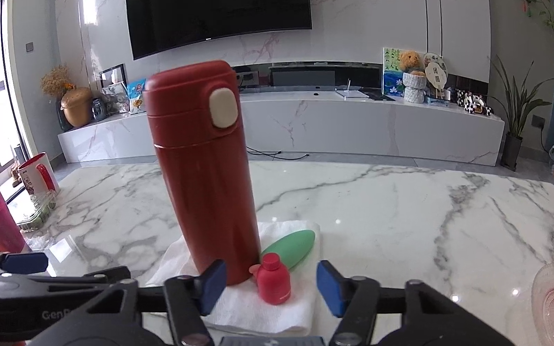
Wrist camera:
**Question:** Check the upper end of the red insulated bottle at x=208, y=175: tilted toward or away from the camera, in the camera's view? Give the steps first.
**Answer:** Ends: upper x=186, y=66; lower x=238, y=283
Axis, lower to upper (right, down, forward): (-0.07, -0.87, -0.49)
Result: toward the camera

